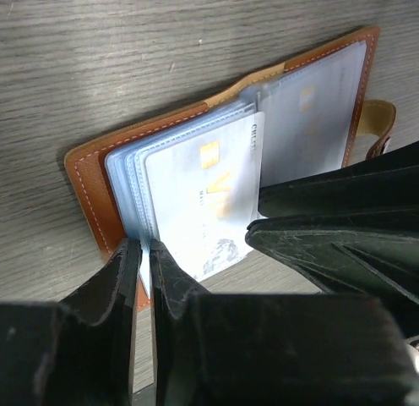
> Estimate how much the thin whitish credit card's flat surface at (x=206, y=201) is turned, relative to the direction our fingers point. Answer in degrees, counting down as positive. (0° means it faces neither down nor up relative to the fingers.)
-17
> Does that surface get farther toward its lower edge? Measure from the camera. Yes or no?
Yes
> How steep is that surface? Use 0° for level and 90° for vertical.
3°
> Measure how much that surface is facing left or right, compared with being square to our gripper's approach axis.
25° right
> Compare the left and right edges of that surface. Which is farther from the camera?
The right edge
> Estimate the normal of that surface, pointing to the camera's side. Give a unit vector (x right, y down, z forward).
x=0.55, y=0.50, z=-0.67
